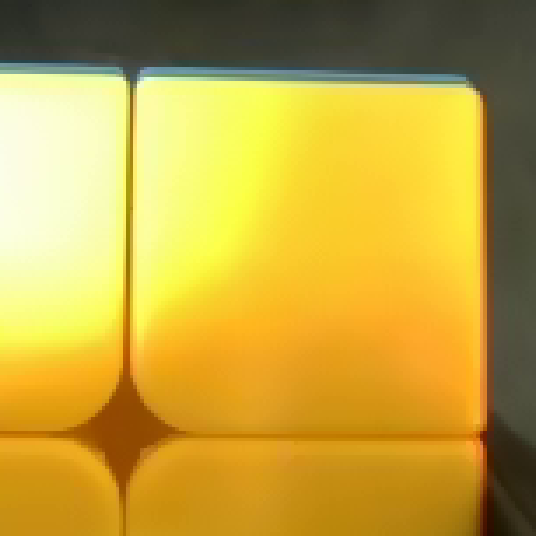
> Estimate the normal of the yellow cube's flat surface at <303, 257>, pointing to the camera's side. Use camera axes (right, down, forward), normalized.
[0.16, 0.04, -0.99]
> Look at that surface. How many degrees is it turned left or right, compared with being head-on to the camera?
right by 11°
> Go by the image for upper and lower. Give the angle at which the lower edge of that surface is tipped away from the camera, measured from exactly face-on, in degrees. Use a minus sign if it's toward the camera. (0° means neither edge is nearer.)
2
